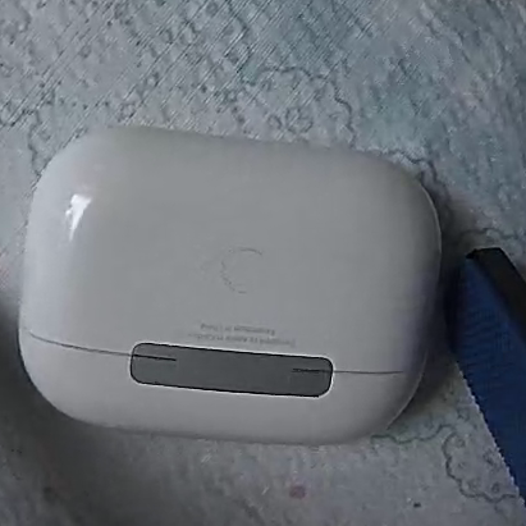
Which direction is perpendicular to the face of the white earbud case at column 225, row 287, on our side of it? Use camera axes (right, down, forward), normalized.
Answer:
[0.01, 0.11, -0.99]
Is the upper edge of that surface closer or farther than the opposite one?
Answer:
Closer
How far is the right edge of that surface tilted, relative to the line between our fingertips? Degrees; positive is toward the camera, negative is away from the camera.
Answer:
5
